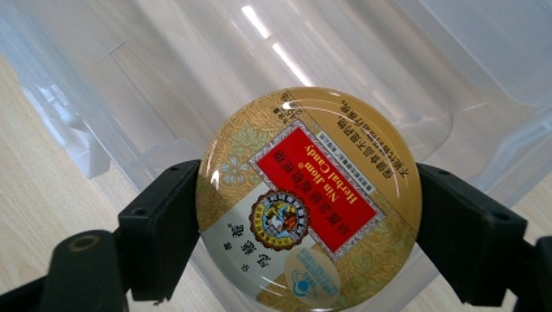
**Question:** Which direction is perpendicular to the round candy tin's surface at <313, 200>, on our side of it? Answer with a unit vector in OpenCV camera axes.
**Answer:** x=-0.03, y=-0.04, z=-1.00

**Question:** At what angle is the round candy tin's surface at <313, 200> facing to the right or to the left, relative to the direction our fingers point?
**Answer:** To the left by 2 degrees

